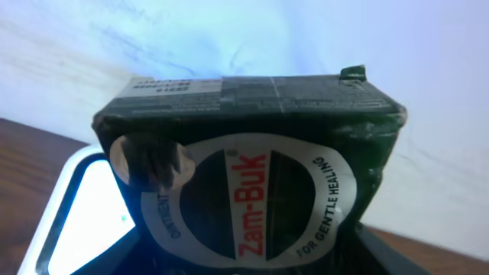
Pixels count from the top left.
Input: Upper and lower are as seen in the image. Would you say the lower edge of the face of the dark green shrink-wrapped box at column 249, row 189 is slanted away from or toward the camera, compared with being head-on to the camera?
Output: away from the camera
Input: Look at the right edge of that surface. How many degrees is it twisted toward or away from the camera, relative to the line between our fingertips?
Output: 2 degrees away from the camera
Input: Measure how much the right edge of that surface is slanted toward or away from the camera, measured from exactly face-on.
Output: 3 degrees away from the camera
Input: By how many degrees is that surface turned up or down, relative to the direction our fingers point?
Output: 2 degrees down
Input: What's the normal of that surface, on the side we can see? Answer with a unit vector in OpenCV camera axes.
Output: (0.03, 0.45, -0.89)
